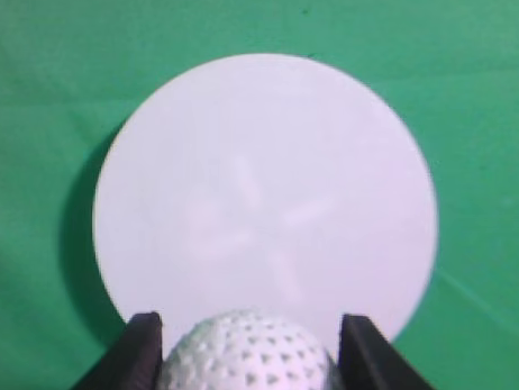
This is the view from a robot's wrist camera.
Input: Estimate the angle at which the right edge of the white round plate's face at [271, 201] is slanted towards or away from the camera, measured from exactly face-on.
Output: 0°
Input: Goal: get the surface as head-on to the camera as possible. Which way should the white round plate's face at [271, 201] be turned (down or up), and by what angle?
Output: Turn it 4° up
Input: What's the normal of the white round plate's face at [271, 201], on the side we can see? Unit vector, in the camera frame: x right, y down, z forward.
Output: (-0.01, 0.06, -1.00)
